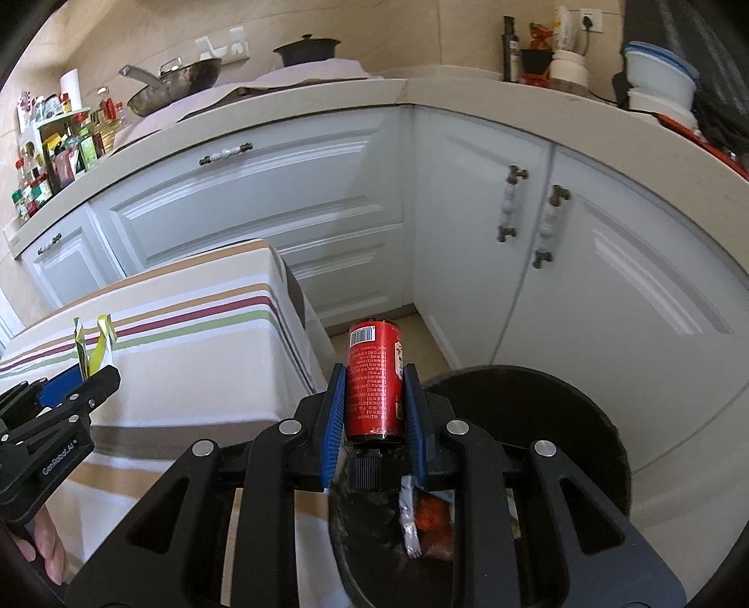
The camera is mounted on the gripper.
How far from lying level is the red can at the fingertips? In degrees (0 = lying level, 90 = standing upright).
12°
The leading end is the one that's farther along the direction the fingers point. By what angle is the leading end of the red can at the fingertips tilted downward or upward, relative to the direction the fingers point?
41° upward
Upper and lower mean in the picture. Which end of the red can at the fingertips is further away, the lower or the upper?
the upper end
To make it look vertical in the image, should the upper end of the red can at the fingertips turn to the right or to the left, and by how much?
turn it 1° to the left
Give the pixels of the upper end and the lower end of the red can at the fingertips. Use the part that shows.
column 375, row 319 and column 374, row 442
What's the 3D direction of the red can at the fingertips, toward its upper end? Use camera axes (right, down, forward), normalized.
[0.01, -0.83, 0.56]
